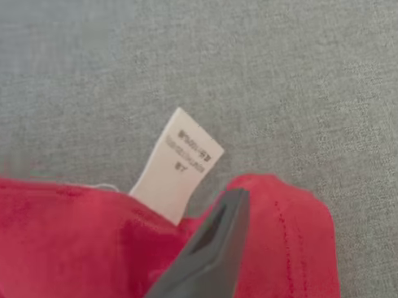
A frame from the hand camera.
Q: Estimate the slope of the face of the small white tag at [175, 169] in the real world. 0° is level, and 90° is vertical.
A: 5 degrees
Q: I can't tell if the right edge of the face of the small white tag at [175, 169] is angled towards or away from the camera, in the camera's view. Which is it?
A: towards the camera
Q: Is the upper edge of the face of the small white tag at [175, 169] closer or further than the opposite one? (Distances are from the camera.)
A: further
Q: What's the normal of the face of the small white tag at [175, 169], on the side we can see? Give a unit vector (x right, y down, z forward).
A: x=-0.17, y=-0.45, z=-0.88
